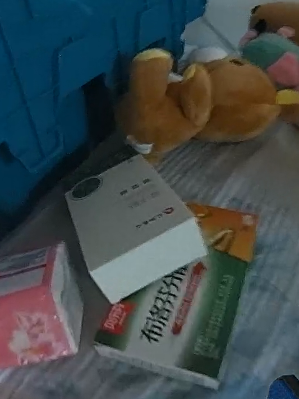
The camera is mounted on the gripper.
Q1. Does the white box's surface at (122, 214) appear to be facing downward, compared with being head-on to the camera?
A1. No.

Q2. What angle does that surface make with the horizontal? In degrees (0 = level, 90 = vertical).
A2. 14 deg.

